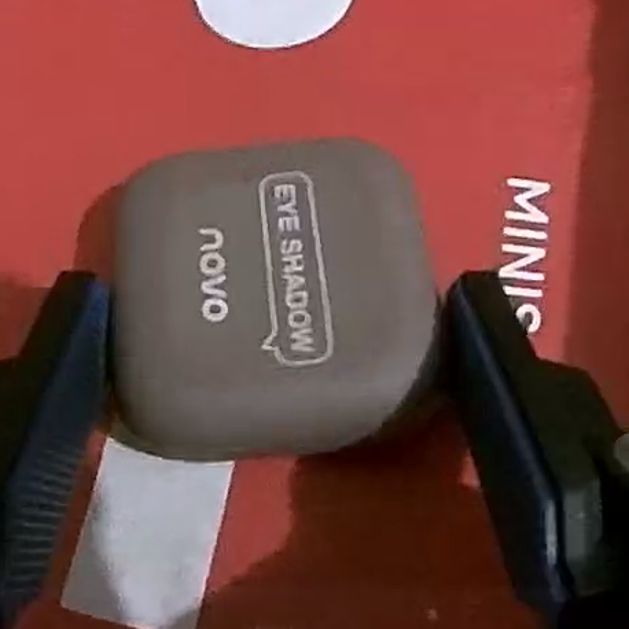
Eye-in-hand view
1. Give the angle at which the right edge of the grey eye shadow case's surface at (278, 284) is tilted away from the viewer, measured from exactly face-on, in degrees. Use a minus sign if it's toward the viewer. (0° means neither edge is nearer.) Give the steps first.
Normal (right, down, forward): x=-0.02, y=-0.38, z=-0.93
Result: -3
